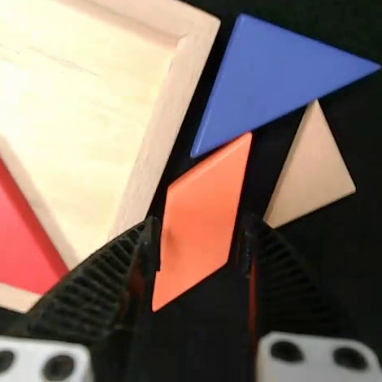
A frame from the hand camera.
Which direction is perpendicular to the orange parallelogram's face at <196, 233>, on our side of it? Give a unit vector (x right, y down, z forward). [0.08, 0.27, -0.96]
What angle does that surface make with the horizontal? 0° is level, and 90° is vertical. 2 degrees.
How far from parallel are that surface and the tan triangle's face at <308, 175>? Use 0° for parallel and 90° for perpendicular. 4 degrees.
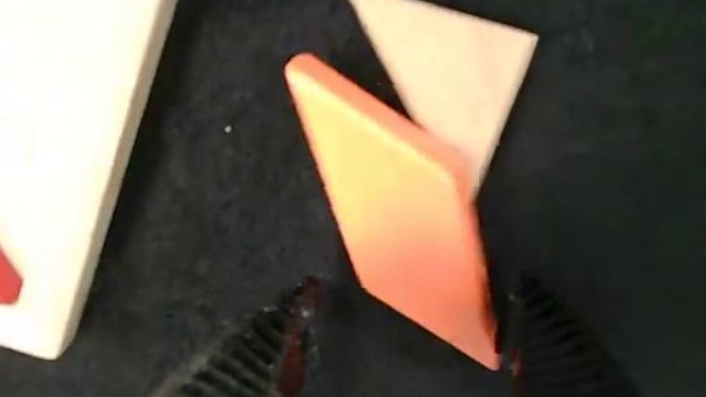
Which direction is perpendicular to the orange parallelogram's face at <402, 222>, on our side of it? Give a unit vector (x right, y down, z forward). [-0.35, 0.53, -0.78]
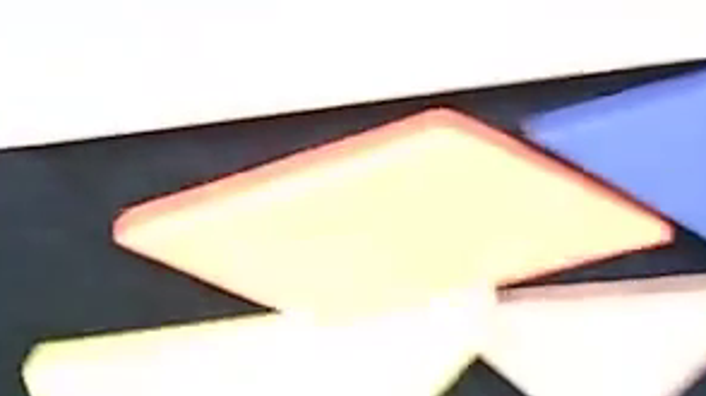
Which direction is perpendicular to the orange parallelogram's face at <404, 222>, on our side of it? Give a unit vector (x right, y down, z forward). [0.07, 0.39, -0.92]
